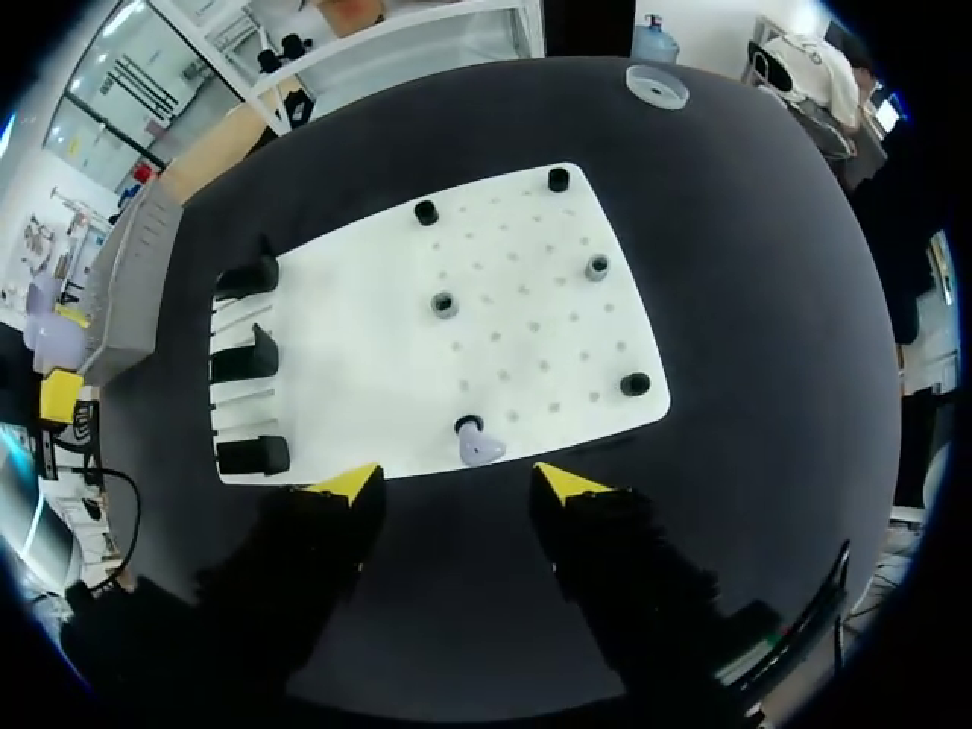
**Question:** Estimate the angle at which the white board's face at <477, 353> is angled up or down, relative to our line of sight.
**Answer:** Up by 11 degrees

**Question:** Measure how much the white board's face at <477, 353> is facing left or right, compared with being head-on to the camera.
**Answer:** Left by 9 degrees

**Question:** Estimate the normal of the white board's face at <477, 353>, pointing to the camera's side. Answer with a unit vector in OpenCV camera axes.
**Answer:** [-0.12, -0.16, -0.98]

